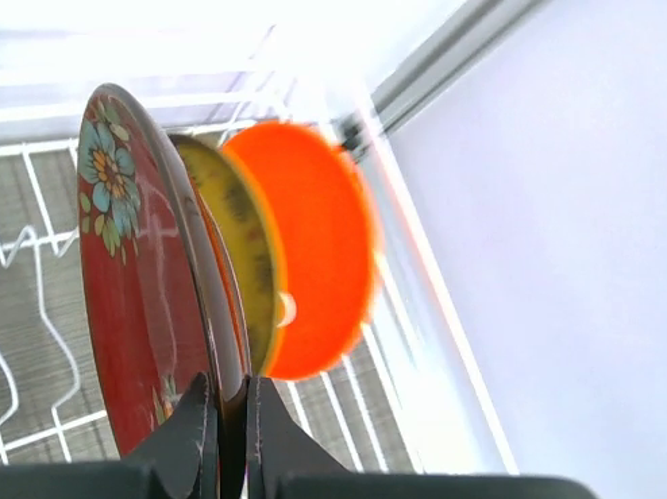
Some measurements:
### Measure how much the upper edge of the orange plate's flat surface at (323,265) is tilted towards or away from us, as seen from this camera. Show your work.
Normal (right, down, forward): [-0.59, -0.02, -0.81]
Result: 0 degrees

